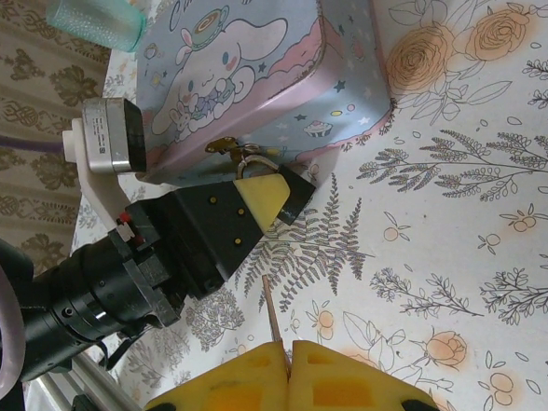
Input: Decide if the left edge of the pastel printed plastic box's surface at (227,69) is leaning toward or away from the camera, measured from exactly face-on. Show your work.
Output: Normal (right, down, forward): [-0.67, -0.18, -0.72]
Result: away from the camera
